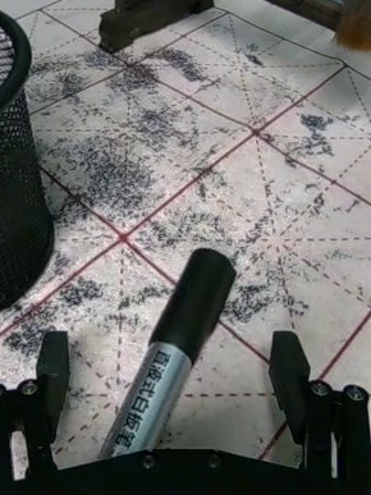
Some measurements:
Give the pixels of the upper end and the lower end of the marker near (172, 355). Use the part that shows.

(220, 253) and (118, 467)

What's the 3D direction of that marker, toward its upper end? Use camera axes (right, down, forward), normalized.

x=0.39, y=-0.72, z=0.57

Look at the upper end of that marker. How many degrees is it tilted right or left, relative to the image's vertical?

right by 26 degrees

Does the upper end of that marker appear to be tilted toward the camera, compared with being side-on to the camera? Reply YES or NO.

NO

